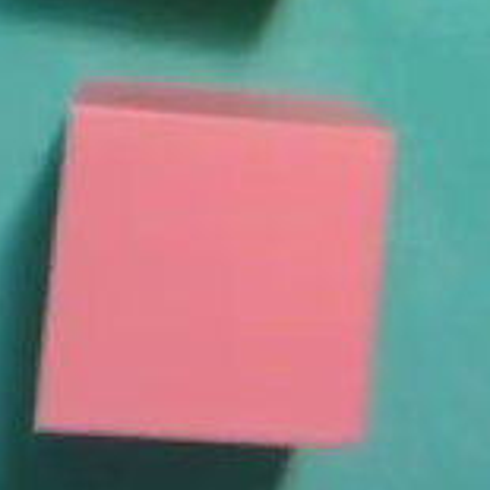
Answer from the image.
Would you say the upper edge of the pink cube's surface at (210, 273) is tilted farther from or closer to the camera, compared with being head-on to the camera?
Closer
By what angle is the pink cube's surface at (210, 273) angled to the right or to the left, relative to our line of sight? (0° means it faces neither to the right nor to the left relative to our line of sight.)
Right by 2°
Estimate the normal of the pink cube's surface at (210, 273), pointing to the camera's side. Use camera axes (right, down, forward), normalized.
x=0.06, y=0.19, z=-0.98
